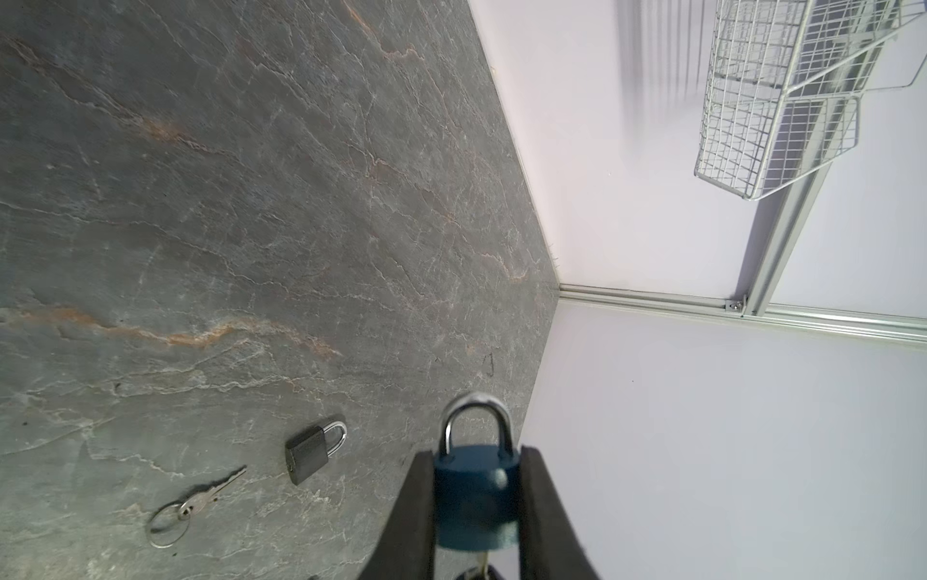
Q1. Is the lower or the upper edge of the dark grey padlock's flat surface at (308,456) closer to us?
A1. Upper.

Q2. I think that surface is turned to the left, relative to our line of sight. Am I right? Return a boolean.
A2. False

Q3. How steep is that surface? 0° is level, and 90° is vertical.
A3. 10 deg.

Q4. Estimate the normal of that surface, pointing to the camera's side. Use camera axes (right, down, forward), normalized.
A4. (0.85, 0.25, -0.46)

